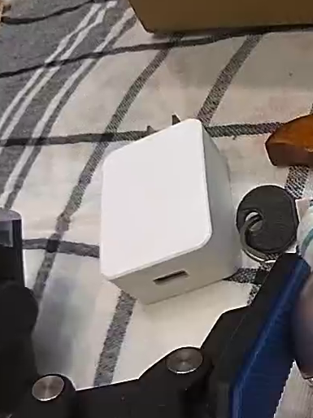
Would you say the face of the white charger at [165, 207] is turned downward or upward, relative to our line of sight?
up
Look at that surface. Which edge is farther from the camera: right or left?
left
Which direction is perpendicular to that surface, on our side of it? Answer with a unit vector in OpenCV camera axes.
x=-0.53, y=-0.49, z=-0.69
